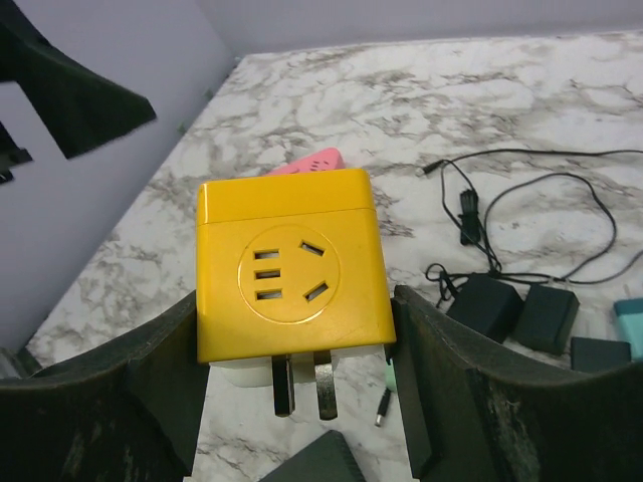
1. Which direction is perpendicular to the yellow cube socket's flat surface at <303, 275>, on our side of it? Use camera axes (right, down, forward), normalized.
x=0.00, y=-0.34, z=-0.94
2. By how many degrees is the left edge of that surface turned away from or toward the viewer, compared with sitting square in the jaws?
2 deg toward
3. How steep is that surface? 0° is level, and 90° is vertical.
29 deg
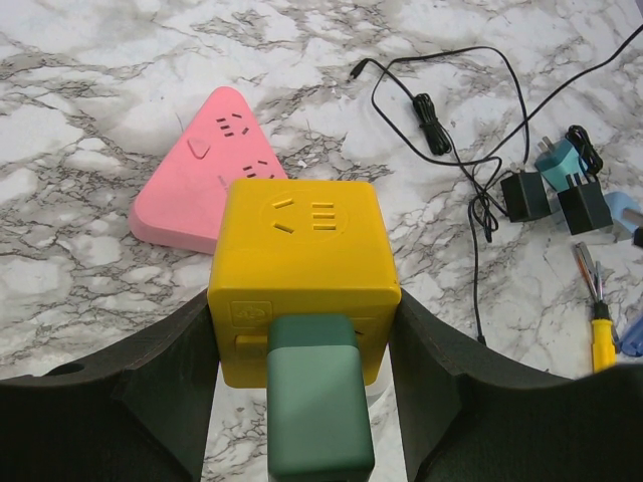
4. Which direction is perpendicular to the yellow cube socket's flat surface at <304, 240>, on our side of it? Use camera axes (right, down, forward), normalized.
x=0.06, y=-0.73, z=-0.68
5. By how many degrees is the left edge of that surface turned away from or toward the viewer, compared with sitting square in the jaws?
4 deg toward
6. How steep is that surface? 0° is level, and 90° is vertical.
36 deg
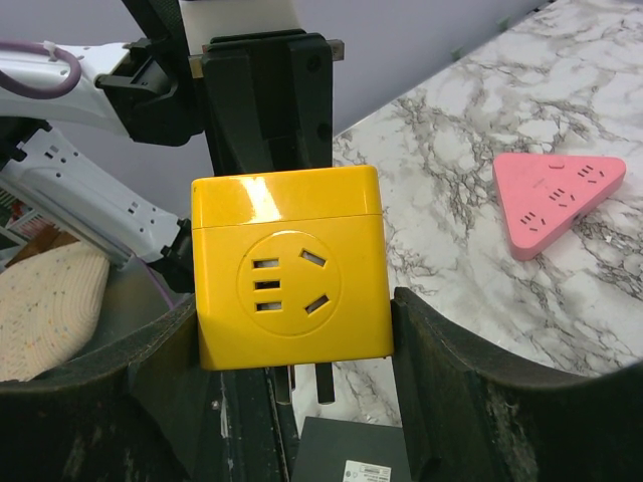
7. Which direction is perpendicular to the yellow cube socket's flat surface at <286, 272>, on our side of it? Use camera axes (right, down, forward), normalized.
x=0.00, y=-0.15, z=-0.99
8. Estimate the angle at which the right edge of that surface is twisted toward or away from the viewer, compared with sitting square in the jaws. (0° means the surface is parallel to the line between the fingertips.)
1 deg away
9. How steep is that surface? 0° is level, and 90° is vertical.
41 deg
